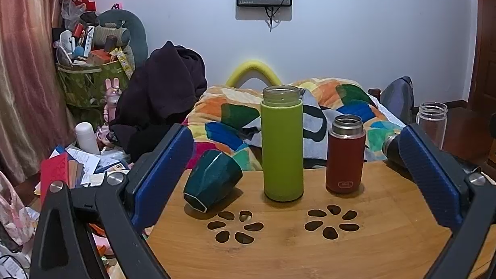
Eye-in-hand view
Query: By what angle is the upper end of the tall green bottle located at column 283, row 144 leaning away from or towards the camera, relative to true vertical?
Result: Away from the camera by 1 degree.
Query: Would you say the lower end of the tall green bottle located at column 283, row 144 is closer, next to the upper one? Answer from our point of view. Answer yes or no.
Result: No.
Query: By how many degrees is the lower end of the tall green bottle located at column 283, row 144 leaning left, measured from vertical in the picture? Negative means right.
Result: -2
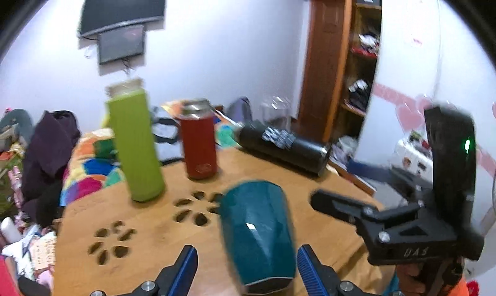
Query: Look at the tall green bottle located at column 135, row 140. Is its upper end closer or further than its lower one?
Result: Closer.
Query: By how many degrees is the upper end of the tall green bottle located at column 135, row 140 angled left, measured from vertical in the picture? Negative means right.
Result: 12
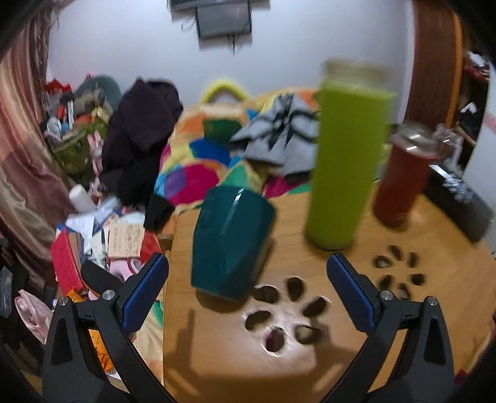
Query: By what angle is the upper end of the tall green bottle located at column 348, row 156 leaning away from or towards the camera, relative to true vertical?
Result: Away from the camera by 1 degree.
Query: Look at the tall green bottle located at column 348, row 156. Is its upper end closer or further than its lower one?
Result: Closer.
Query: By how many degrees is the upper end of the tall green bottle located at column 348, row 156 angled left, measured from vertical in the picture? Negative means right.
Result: -10
